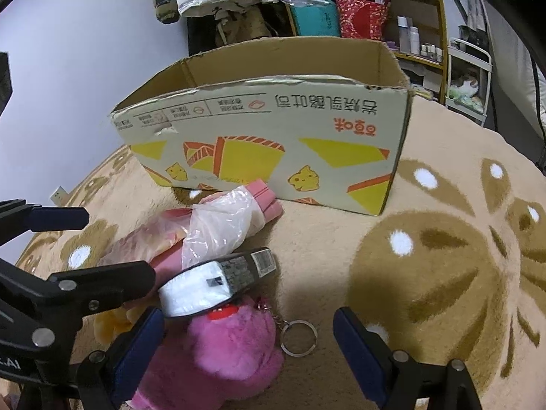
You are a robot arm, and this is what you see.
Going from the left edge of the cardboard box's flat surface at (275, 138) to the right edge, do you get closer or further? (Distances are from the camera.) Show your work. Normal (right, down, forward): [-0.30, 0.78, -0.55]
Result: closer
